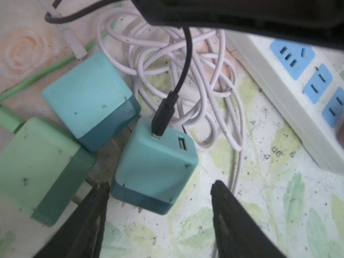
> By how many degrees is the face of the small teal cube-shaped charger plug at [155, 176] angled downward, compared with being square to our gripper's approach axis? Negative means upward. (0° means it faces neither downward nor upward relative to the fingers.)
-11
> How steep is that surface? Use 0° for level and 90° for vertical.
27 deg.
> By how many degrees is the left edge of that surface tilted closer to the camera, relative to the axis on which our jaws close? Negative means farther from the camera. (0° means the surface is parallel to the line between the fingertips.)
0
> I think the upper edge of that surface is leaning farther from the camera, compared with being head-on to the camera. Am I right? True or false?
False.
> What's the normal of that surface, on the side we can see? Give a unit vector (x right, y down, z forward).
[0.08, 0.46, -0.88]
